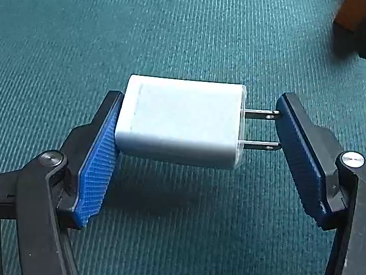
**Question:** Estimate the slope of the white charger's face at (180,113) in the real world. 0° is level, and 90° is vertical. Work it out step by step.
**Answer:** Normal (right, down, forward): [-0.08, -0.31, -0.95]
Up: [0.02, -0.33, -0.94]
Result: 6 degrees.

